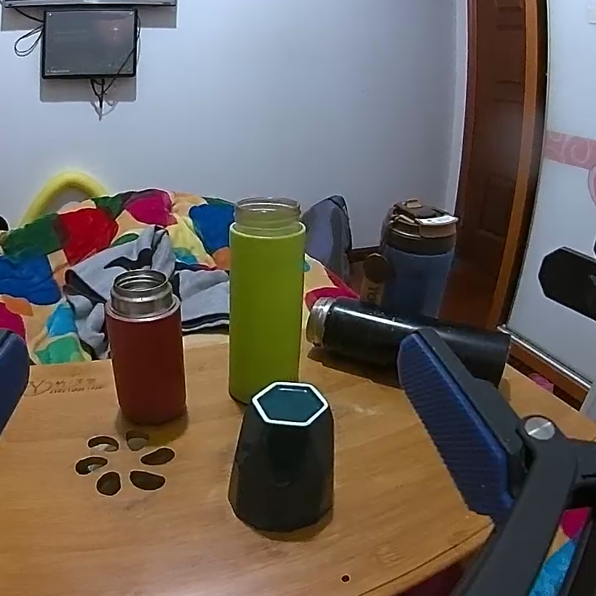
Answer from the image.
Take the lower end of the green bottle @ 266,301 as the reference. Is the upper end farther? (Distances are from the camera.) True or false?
false
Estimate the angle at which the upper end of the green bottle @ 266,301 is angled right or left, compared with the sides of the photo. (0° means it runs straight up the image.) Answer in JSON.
{"direction": "right", "degrees": 1}
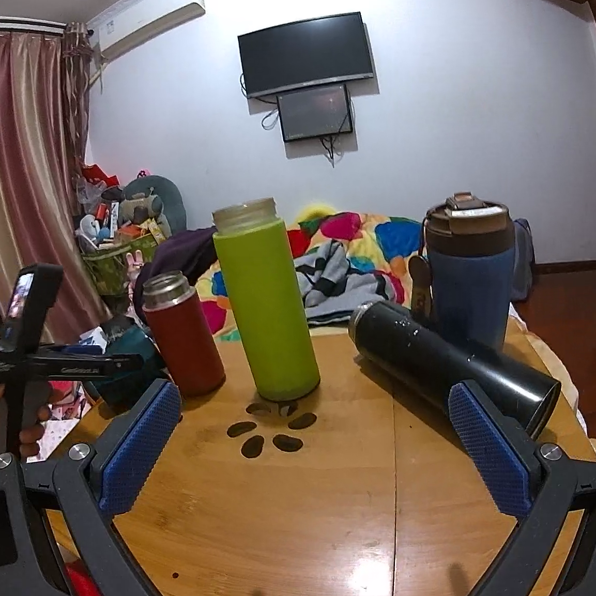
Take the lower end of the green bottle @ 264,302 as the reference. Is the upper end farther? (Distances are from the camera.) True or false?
false
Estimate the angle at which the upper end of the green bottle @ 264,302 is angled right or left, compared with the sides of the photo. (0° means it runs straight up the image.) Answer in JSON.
{"direction": "left", "degrees": 12}
